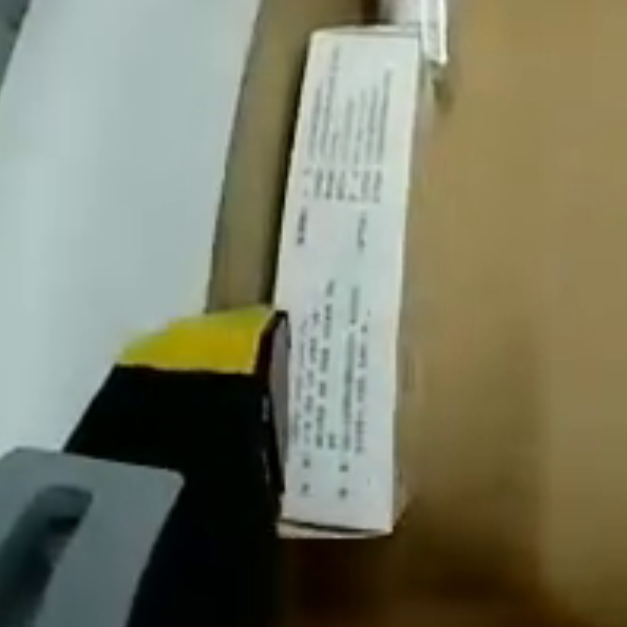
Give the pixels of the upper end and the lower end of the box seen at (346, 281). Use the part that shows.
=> (362, 27) and (342, 532)
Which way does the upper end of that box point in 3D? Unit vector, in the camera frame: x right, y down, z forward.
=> [0.07, -0.99, 0.12]
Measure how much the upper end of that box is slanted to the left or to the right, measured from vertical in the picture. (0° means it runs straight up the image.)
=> 2 degrees to the right.
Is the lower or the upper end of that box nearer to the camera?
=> The lower end.
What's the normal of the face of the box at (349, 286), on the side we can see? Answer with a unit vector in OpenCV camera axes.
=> [-0.19, -0.13, -0.97]
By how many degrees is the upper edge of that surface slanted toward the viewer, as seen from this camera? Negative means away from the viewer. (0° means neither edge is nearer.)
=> -10
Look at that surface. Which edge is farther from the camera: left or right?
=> The left edge.
